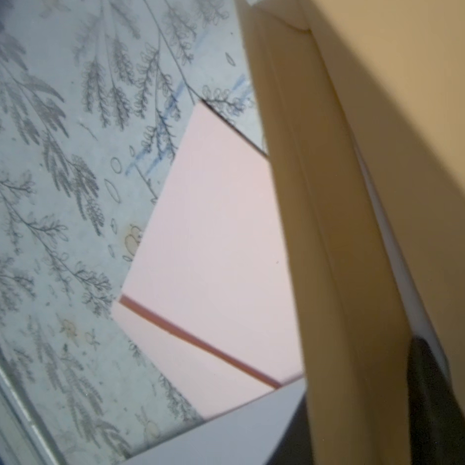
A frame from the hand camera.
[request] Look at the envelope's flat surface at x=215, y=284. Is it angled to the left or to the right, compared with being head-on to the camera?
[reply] left
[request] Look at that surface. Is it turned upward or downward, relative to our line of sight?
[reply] down
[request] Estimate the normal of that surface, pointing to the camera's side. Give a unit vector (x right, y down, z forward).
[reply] (-0.66, 0.29, -0.70)
